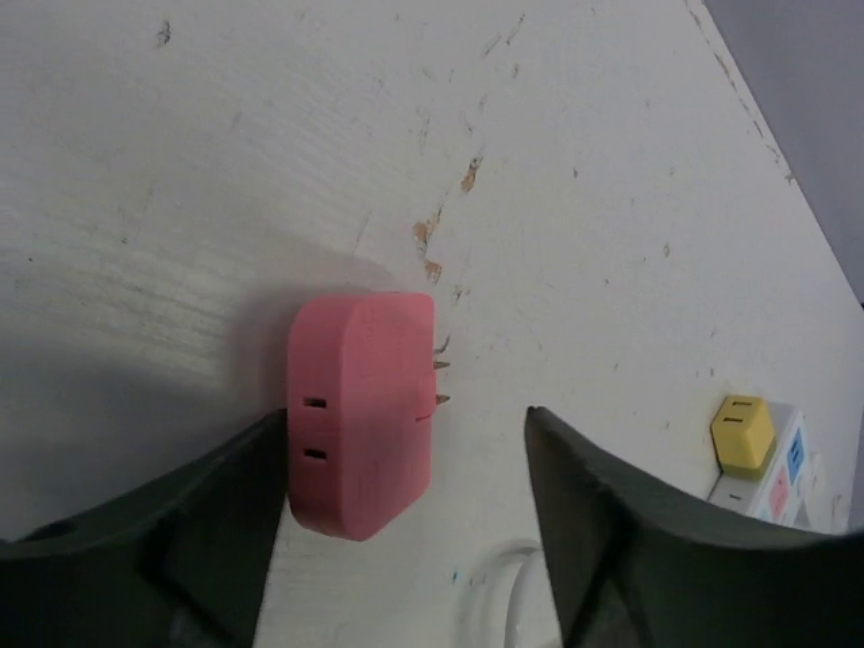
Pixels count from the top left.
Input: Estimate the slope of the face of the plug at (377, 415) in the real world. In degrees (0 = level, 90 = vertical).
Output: 18 degrees
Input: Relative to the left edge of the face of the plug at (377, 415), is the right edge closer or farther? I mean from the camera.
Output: Farther
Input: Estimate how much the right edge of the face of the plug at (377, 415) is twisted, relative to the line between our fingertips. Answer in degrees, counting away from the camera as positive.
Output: 59
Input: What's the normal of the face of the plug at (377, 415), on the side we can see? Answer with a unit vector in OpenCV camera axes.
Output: (0.86, 0.01, -0.51)
